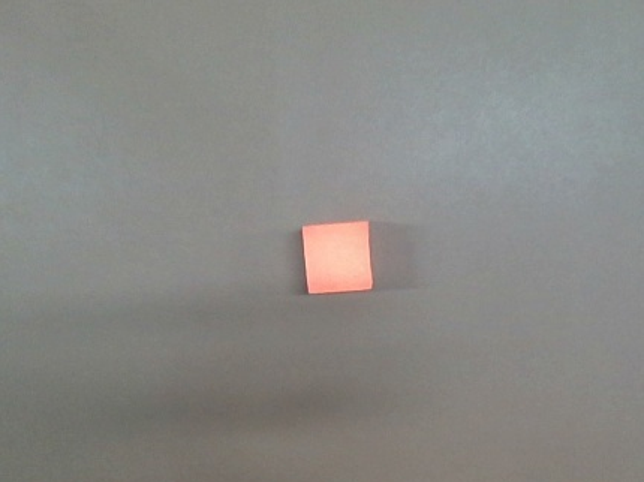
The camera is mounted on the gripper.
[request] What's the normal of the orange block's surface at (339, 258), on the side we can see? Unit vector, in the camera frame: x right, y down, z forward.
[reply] (-0.15, 0.05, -0.99)
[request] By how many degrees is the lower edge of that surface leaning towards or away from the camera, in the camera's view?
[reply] 5 degrees away
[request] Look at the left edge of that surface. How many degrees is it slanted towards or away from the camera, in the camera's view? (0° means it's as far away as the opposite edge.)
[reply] 7 degrees away
